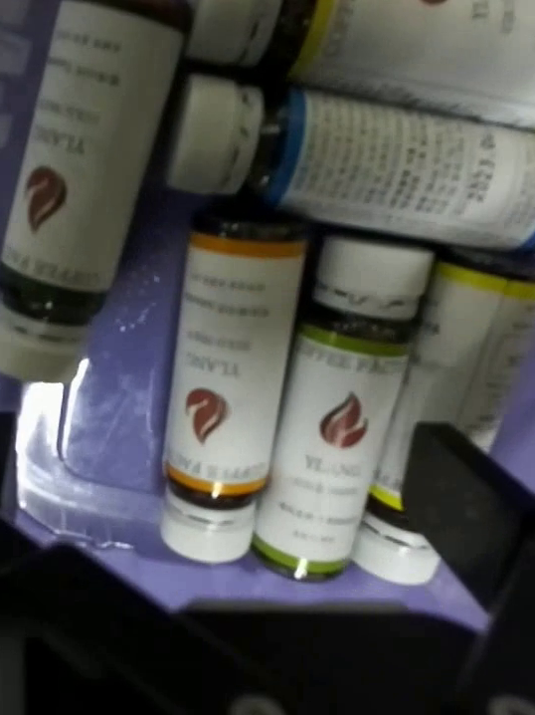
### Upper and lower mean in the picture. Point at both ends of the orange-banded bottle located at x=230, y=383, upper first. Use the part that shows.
x=263, y=204 and x=197, y=561

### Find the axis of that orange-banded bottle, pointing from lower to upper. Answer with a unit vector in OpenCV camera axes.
[0.18, -0.93, -0.32]

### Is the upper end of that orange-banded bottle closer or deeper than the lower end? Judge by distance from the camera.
Closer.

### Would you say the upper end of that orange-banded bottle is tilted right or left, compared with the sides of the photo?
Right.

